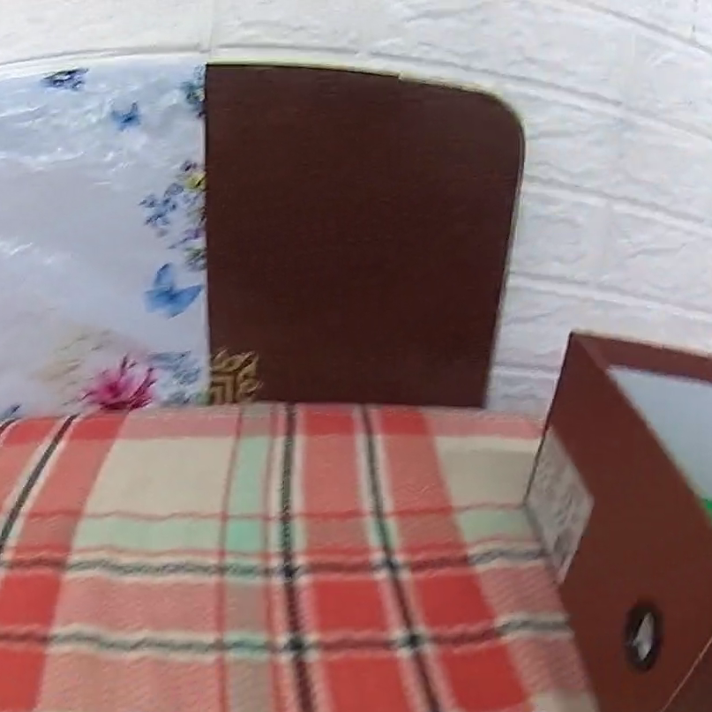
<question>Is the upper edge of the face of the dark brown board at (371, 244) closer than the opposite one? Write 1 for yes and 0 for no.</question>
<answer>1</answer>
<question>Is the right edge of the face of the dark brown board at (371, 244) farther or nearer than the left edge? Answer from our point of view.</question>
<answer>Farther.</answer>
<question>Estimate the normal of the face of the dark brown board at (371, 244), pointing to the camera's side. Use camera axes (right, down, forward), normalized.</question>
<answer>[0.13, 0.31, -0.94]</answer>
